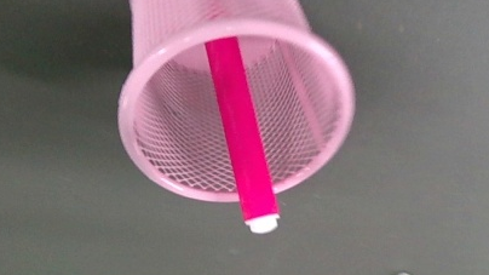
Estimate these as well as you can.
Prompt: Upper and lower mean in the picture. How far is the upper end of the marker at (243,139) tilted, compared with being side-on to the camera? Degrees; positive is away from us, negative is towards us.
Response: 10

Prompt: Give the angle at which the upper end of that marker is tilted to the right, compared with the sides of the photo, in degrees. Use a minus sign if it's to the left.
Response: -12

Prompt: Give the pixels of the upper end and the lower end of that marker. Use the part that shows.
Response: (222,38) and (264,233)

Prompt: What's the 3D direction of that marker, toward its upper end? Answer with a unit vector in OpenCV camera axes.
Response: [-0.20, -0.96, 0.17]

